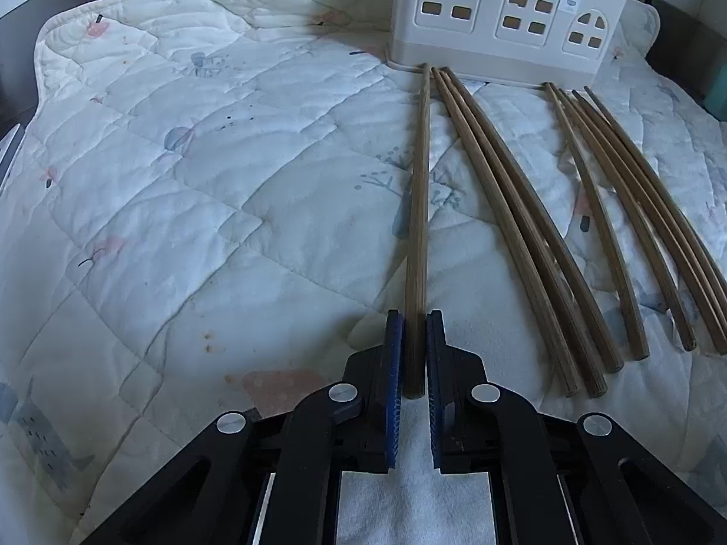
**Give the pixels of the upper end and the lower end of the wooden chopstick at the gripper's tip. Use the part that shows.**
[426, 63] and [410, 397]

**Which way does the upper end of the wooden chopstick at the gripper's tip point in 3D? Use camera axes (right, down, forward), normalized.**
[0.13, -0.83, 0.54]

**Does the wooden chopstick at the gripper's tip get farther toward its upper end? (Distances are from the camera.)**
yep

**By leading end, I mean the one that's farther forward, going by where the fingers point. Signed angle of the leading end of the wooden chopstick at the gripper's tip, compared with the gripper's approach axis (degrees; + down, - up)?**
-34

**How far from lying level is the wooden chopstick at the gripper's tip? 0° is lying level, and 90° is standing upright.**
0°

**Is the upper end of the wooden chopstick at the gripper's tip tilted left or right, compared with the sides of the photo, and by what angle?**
right by 3°

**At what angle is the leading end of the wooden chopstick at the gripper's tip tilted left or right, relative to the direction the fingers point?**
right by 3°

